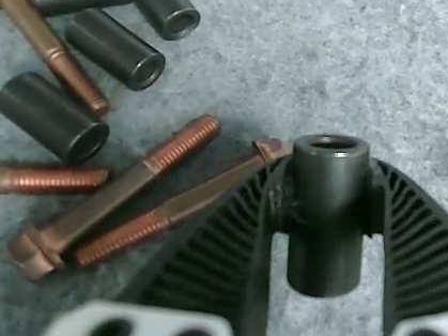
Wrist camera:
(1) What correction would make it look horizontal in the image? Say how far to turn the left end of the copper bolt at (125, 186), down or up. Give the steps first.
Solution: Ends: left (17, 266); right (217, 119)
Result: turn it 36° up
